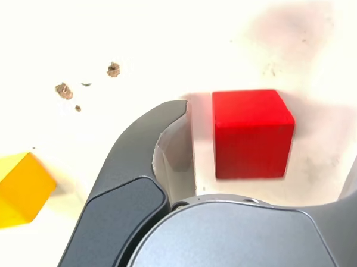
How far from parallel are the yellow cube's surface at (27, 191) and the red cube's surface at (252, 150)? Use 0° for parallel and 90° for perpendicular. 85 deg.
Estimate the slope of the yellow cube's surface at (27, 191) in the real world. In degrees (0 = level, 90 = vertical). 87 deg.
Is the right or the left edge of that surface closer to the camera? The left edge.
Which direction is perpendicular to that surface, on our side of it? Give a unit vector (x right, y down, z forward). (0.95, -0.15, -0.27)
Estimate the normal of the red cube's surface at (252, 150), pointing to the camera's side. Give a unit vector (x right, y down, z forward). (-0.06, 0.55, -0.83)
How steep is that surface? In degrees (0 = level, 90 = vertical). 2 deg.
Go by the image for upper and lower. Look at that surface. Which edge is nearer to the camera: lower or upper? The upper edge.
